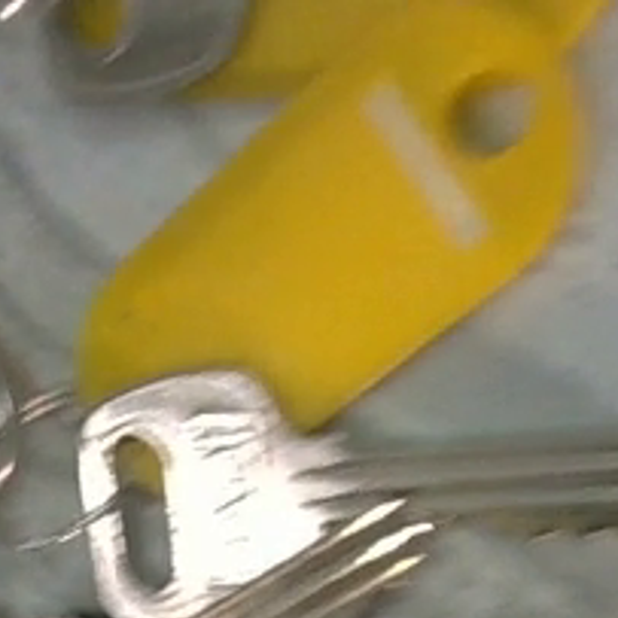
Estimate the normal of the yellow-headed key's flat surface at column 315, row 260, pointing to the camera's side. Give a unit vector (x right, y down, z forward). (-0.29, 0.04, -0.96)
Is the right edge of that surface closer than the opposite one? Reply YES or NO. YES
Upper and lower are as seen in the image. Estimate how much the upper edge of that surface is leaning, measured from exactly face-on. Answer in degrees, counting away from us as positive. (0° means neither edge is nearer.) 0
